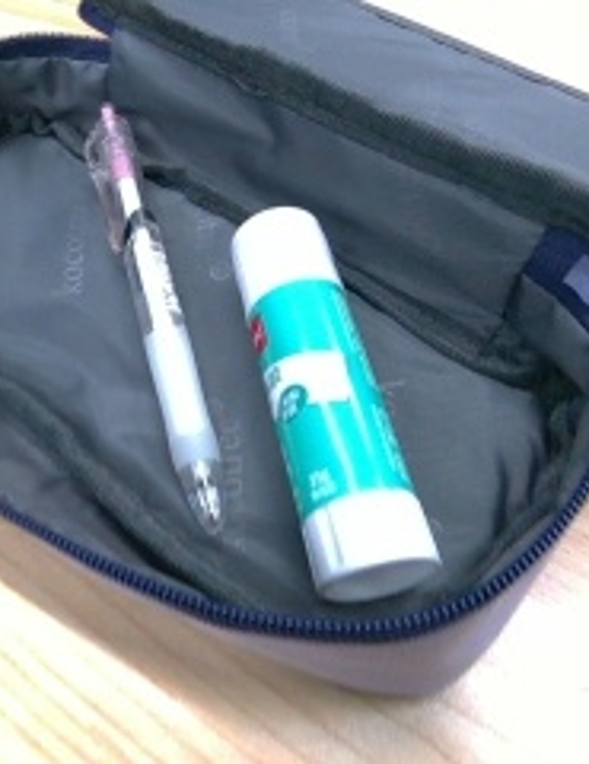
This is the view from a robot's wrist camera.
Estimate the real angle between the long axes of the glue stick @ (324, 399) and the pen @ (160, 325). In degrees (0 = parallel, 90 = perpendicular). 5 deg.
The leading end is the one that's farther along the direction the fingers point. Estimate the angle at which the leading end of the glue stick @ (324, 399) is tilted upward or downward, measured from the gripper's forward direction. 39 deg up.
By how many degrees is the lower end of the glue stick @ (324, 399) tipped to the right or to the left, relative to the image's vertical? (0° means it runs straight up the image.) 18 deg right.
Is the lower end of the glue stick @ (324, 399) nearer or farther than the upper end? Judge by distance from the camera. Nearer.
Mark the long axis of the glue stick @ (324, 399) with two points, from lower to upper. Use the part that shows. (386, 594) and (263, 211)
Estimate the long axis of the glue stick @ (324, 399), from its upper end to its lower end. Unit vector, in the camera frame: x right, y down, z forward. (0.24, 0.82, -0.52)
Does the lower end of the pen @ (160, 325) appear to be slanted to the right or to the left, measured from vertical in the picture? Right.
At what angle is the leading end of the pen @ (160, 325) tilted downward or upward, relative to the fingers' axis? 41 deg up.
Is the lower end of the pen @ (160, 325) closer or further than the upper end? Closer.
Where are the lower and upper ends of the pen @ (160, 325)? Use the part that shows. (218, 532) and (99, 107)
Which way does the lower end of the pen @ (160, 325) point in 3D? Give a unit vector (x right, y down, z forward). (0.31, 0.83, -0.47)
